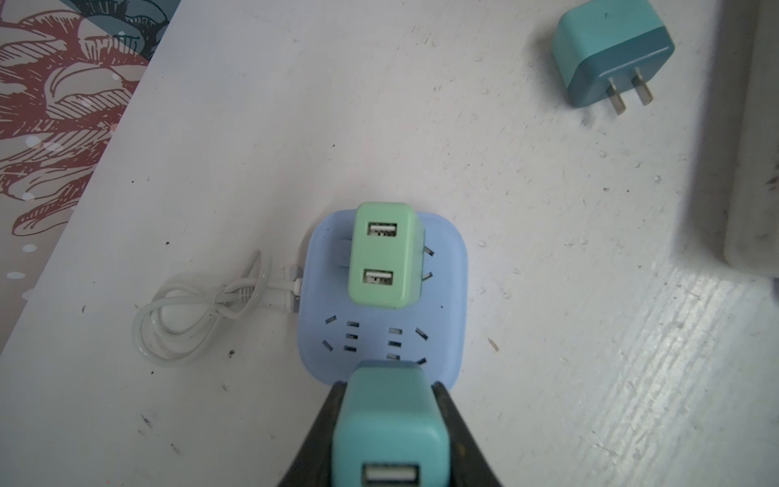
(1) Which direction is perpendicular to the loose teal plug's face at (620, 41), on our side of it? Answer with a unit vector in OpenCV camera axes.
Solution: (-0.27, -0.15, -0.95)
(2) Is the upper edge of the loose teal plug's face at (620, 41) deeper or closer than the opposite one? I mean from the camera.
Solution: Deeper.
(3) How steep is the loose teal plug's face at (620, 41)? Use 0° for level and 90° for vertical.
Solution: 1°.
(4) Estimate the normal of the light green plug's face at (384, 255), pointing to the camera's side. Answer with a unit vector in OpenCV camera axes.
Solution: (-0.21, -0.13, -0.97)
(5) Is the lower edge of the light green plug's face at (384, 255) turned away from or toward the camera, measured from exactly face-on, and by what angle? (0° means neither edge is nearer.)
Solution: 6° toward the camera.
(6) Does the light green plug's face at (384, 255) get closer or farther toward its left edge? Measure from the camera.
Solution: Farther.
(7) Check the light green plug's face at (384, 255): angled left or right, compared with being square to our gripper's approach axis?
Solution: Left.
